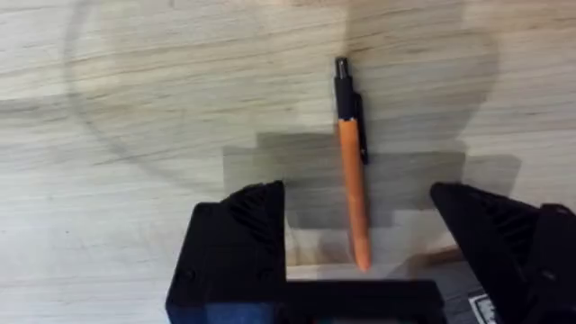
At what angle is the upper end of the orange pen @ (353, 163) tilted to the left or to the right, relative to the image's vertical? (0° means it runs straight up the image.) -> 5 degrees to the left
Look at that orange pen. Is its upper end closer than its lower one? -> yes
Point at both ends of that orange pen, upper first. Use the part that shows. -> (344, 56) and (362, 270)
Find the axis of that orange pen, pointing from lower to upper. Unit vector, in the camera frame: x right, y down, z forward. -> x=-0.16, y=-0.90, z=-0.40
